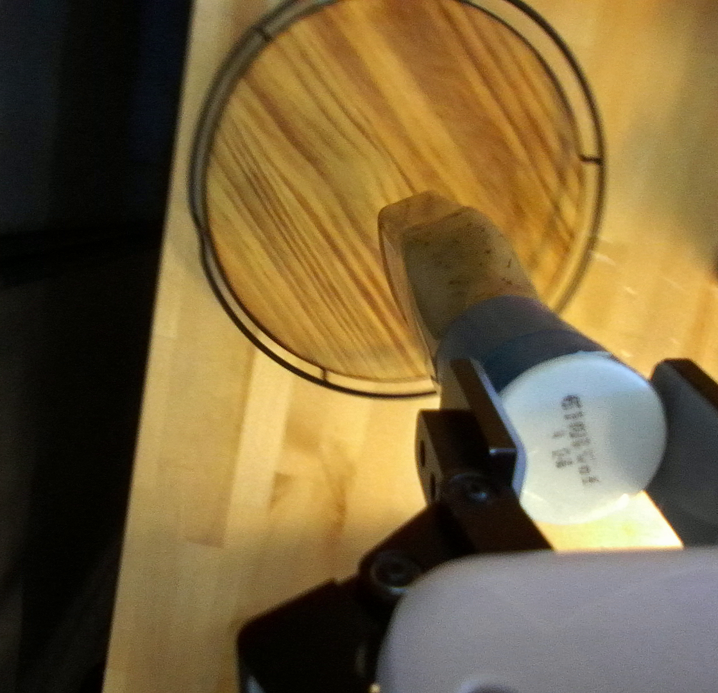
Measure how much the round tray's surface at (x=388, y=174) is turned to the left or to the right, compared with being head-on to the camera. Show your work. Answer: Normal (right, down, forward): [0.05, 0.23, -0.97]
Result: 5 deg right
